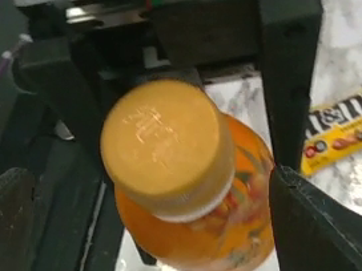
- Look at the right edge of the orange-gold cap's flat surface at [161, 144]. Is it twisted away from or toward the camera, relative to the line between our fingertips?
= toward
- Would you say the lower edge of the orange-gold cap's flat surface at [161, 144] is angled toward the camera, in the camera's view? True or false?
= true
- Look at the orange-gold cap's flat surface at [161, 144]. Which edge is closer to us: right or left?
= right
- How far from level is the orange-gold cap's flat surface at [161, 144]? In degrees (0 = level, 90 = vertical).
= 3°
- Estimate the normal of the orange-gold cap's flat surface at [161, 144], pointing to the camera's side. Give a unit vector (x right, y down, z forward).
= x=-0.23, y=-0.45, z=-0.87
